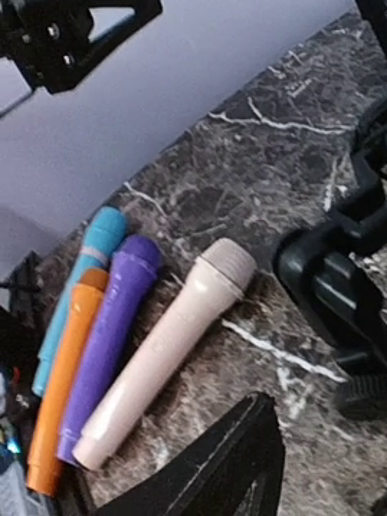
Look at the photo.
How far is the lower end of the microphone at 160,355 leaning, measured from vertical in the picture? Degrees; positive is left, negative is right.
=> 38
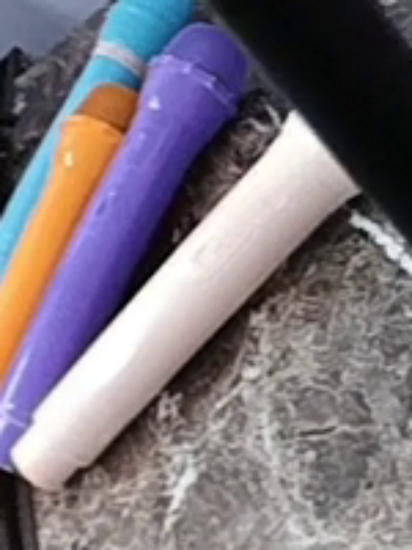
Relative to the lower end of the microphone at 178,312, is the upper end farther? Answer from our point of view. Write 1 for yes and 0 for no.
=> 0
